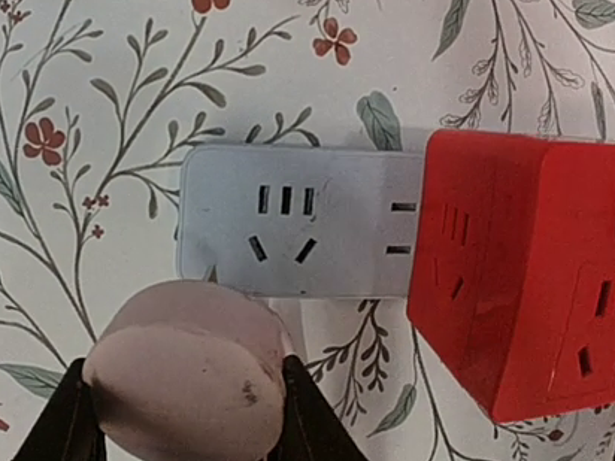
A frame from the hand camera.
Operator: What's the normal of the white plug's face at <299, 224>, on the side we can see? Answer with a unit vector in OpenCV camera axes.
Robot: (0.16, 0.23, -0.96)
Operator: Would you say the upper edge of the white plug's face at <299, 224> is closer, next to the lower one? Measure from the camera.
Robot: yes
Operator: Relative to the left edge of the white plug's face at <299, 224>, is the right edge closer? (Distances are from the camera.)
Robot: no
